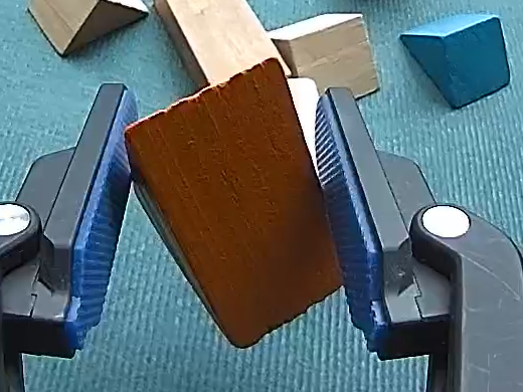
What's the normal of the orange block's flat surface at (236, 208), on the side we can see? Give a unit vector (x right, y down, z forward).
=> [0.36, 0.44, -0.82]
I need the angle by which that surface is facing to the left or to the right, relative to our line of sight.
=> To the right by 22°
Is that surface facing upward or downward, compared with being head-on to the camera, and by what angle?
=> Downward by 29°
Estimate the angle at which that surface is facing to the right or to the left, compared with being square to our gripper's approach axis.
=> To the right by 17°
